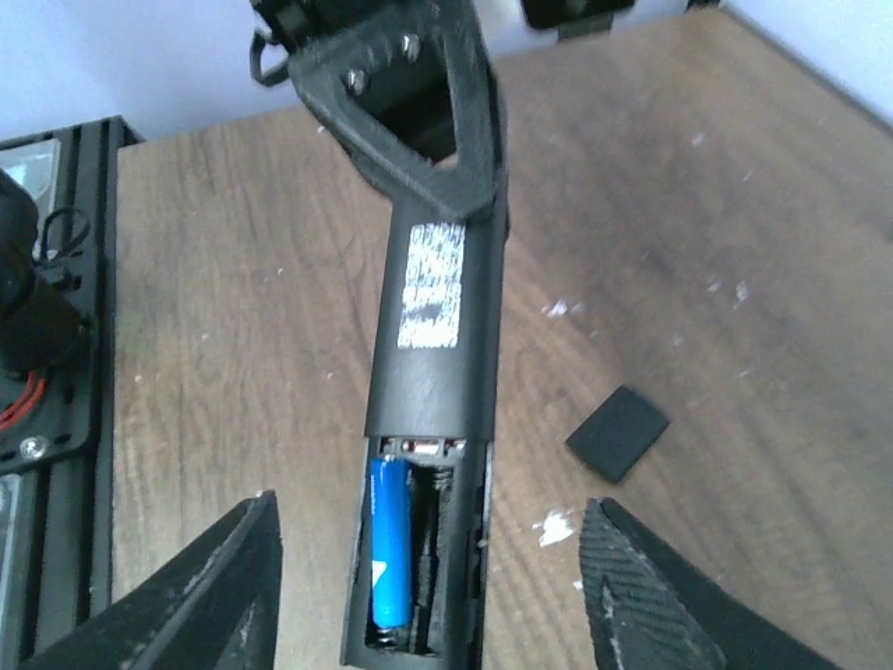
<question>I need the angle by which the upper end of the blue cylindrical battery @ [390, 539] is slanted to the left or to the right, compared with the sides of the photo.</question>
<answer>2° to the left</answer>
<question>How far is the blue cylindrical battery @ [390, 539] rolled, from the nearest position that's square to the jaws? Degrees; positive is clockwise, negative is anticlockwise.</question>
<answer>-4</answer>
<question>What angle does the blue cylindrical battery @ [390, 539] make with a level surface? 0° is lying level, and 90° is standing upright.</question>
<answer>24°</answer>
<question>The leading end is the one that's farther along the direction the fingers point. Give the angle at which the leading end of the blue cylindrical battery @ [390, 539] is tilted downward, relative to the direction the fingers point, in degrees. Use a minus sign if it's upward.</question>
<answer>-54</answer>
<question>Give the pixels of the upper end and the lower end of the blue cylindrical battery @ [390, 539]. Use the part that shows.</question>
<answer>[388, 458] and [393, 628]</answer>
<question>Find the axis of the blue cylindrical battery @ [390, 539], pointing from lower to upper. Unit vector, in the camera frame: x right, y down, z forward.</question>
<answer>[-0.05, -0.98, 0.19]</answer>
